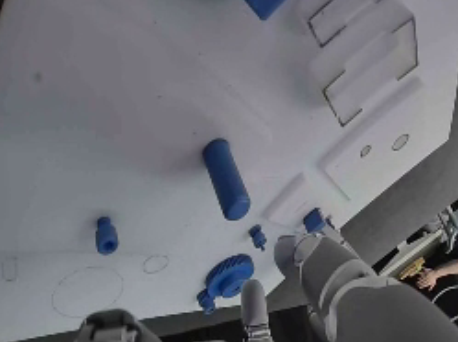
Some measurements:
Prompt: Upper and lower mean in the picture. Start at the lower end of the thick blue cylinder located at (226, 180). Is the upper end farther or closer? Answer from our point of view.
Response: Farther

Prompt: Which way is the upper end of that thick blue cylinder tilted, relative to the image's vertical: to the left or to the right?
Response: To the left

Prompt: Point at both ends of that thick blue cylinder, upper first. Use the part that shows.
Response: (211, 142) and (240, 217)

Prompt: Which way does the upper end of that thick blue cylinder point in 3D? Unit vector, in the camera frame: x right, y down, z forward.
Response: x=-0.35, y=-0.70, z=0.62

